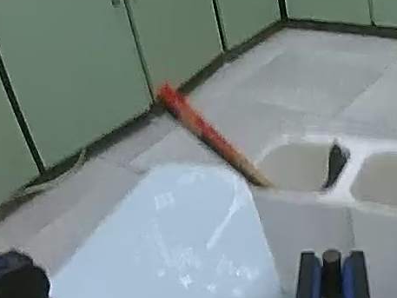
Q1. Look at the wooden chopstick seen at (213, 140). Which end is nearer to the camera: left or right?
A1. The left end.

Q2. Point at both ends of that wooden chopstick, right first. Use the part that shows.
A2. (269, 190) and (158, 88)

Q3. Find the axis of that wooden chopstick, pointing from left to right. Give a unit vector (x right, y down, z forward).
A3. (0.70, 0.61, 0.38)

